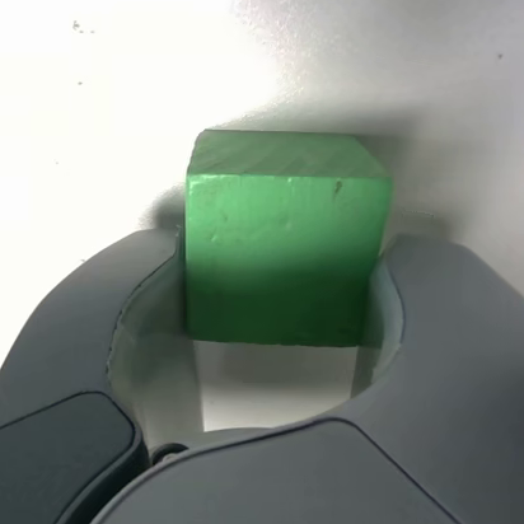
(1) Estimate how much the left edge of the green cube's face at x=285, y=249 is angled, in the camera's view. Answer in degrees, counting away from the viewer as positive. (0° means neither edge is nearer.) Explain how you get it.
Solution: Normal (right, down, forward): [0.02, 0.38, -0.93]
Result: -4
